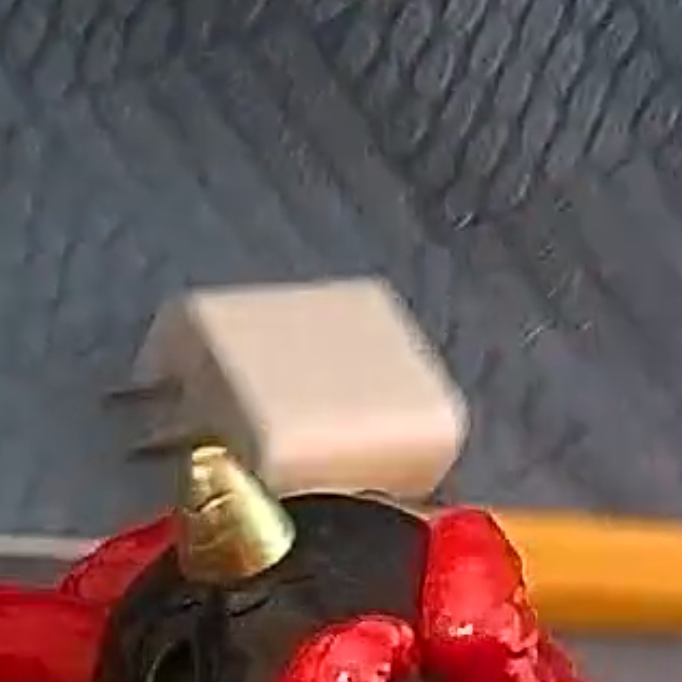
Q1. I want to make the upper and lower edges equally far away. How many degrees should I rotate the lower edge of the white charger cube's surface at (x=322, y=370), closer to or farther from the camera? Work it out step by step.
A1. Normal (right, down, forward): (0.37, -0.67, -0.64)
Result: Turn it 45 deg farther from the camera.

